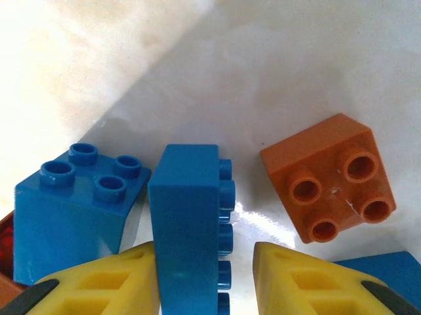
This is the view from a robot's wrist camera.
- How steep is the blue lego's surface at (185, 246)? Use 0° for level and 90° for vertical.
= 2°
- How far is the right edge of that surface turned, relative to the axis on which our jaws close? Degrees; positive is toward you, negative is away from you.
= 2
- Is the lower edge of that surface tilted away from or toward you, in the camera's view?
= Away
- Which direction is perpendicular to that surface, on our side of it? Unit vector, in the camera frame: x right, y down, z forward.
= [-0.03, 0.36, -0.93]
